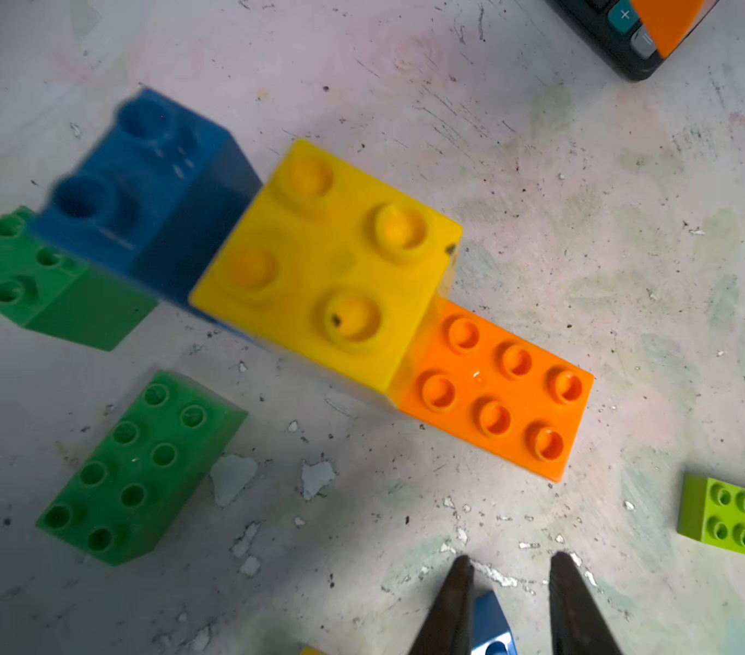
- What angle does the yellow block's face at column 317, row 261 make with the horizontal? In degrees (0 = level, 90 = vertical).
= 2°
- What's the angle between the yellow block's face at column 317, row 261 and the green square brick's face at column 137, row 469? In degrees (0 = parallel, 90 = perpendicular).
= 4°
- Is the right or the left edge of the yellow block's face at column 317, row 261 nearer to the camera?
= the right edge
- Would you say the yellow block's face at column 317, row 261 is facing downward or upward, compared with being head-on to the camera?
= upward
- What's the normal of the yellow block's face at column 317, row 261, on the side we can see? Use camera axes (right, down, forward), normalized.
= [-0.11, -0.22, -0.97]
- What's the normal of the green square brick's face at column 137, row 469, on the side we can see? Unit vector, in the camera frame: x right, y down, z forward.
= [-0.13, -0.28, -0.95]
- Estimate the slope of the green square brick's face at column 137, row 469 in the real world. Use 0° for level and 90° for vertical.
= 2°
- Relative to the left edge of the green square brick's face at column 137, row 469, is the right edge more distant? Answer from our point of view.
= no
